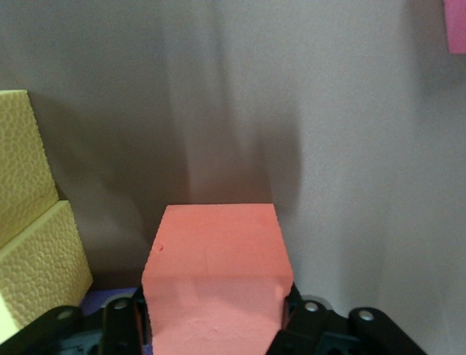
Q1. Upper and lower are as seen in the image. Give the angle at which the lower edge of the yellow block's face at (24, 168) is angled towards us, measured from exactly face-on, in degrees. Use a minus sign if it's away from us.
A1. 4

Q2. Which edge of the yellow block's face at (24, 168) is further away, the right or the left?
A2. the right edge

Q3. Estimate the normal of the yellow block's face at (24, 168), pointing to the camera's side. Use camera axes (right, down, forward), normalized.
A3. (1.00, -0.03, -0.02)

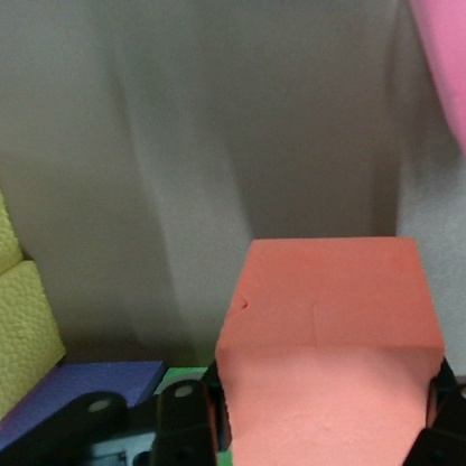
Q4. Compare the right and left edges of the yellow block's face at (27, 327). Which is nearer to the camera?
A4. the left edge

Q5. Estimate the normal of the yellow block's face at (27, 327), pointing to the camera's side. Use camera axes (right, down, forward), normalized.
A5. (0.93, 0.04, -0.36)

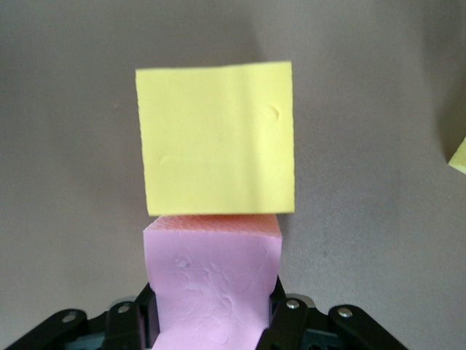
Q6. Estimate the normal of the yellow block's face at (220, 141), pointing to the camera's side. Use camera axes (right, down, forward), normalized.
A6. (-0.06, 0.14, -0.99)

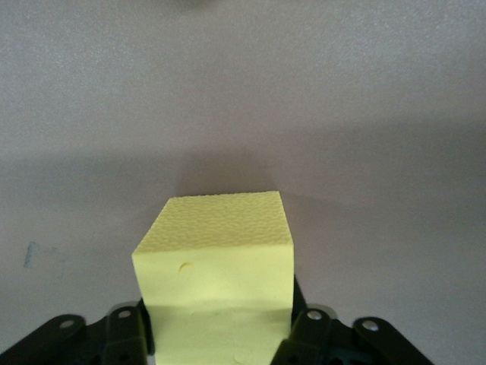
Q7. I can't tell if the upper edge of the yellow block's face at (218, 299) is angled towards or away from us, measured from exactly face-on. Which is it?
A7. towards us

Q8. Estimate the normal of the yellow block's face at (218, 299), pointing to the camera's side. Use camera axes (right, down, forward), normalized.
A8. (-0.01, 0.27, -0.96)

